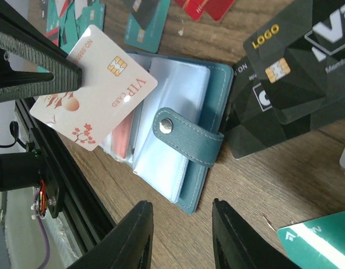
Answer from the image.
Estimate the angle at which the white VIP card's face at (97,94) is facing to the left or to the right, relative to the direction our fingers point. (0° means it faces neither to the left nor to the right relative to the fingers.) 5° to the left
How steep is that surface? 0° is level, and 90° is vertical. 46°
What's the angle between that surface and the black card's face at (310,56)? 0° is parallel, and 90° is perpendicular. 46°
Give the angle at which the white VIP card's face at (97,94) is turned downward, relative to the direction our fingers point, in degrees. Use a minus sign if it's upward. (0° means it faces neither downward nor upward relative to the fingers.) 6
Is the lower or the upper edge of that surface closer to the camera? The upper edge
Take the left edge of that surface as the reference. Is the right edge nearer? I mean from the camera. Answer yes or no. Yes
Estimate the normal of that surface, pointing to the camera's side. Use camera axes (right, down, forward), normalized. (-0.12, 0.52, -0.85)
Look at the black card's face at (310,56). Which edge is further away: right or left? The left edge
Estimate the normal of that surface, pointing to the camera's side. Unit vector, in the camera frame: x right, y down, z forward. (-0.72, 0.03, -0.69)
